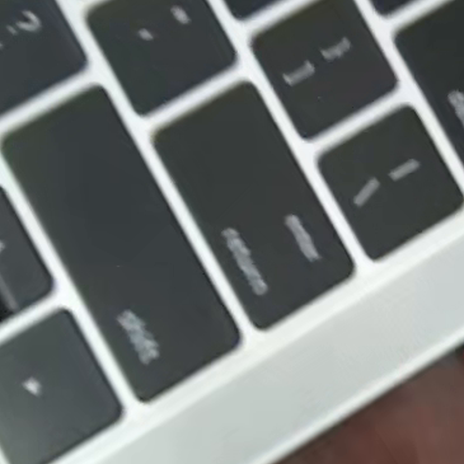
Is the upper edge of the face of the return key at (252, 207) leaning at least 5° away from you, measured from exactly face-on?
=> Yes
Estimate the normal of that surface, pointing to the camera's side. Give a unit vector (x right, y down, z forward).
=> x=-0.12, y=-0.21, z=-0.97
